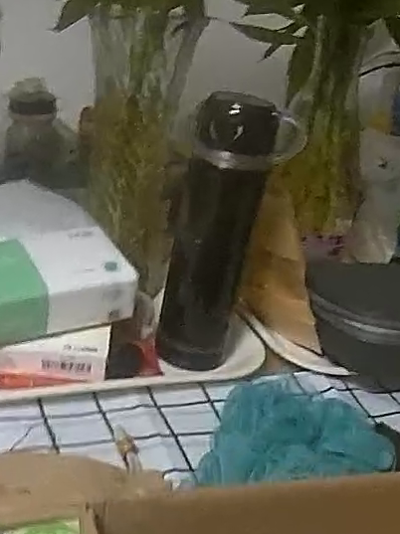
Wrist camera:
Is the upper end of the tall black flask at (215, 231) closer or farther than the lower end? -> Closer.
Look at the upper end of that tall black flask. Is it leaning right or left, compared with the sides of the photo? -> Right.
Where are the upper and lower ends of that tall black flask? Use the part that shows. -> (249, 95) and (181, 367)
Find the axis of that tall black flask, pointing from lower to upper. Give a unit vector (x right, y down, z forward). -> (0.22, -0.89, -0.40)
